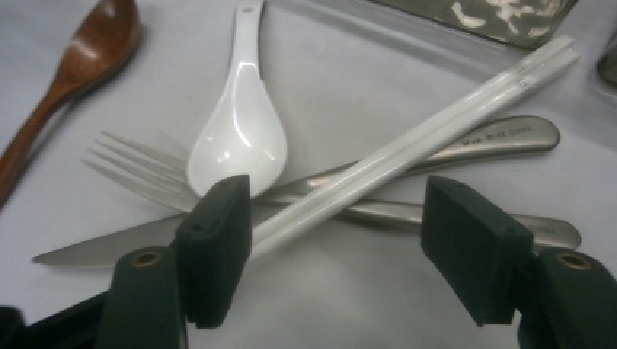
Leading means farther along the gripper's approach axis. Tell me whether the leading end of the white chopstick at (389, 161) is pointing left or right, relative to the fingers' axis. Right.
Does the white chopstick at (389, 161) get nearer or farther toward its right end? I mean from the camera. Farther.
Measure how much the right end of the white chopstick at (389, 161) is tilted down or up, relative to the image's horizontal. 32° up.
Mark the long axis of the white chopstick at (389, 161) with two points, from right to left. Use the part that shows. (575, 45) and (246, 249)
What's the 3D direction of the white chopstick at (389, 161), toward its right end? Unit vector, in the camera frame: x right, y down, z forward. x=0.85, y=-0.51, z=0.14
